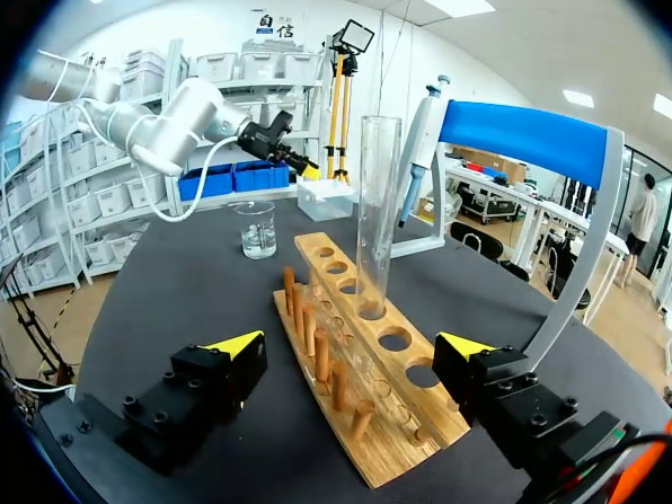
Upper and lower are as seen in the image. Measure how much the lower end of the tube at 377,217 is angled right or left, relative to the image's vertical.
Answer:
5° left
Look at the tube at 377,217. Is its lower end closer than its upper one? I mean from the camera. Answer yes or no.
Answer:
No
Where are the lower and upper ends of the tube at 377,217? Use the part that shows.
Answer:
367,318 and 384,117
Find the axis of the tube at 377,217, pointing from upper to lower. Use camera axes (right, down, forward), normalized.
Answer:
x=-0.01, y=0.88, z=0.47
